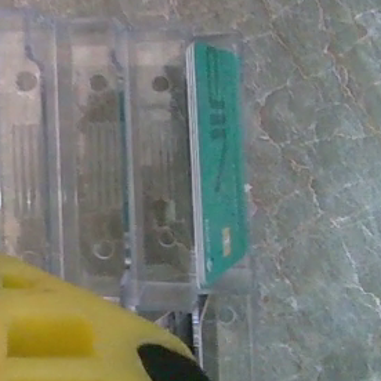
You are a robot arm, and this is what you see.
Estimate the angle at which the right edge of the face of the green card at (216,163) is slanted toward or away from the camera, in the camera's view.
73 degrees away from the camera

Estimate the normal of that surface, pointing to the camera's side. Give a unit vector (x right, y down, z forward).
x=0.95, y=0.02, z=-0.32

